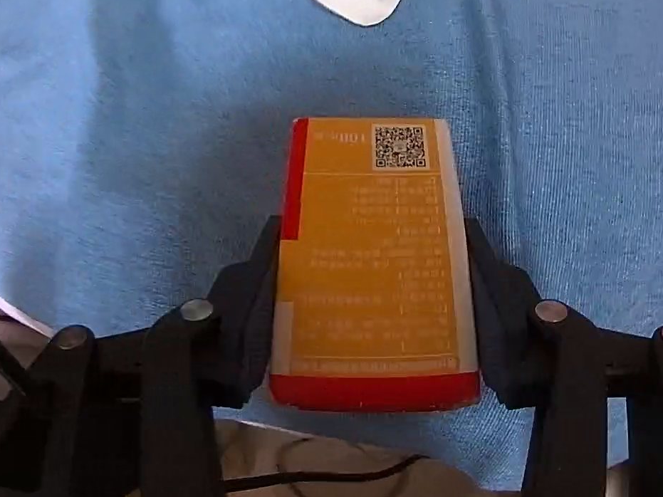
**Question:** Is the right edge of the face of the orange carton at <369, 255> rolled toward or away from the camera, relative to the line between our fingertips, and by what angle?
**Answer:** toward the camera by 1 degree

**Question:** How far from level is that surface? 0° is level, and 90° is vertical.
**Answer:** 14 degrees

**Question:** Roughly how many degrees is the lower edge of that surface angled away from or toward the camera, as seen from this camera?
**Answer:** toward the camera by 22 degrees

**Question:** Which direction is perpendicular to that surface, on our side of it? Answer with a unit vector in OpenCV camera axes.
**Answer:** x=-0.08, y=-0.40, z=-0.92

